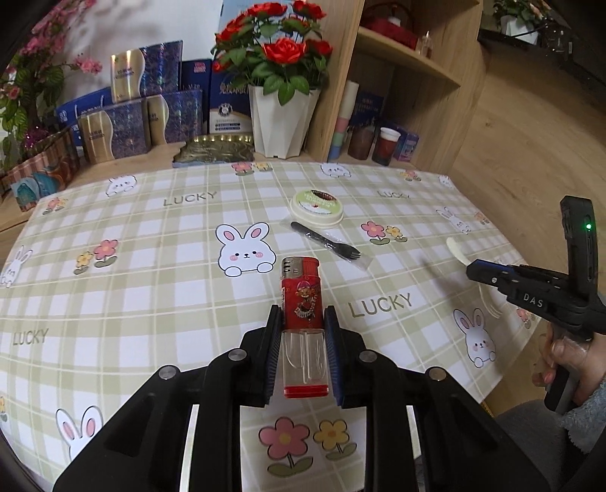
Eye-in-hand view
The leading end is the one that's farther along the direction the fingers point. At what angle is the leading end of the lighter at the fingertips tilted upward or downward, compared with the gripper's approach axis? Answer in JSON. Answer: {"direction": "up", "degrees": 44}
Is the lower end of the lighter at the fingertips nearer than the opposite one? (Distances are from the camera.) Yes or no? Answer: yes
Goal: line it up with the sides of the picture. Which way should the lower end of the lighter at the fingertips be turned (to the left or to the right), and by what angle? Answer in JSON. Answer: {"turn": "left", "degrees": 3}
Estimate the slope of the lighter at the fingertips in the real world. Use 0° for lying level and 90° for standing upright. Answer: 14°
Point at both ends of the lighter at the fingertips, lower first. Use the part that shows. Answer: (307, 397) and (299, 256)
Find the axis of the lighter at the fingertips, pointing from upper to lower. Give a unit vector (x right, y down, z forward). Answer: [0.05, 0.85, -0.52]
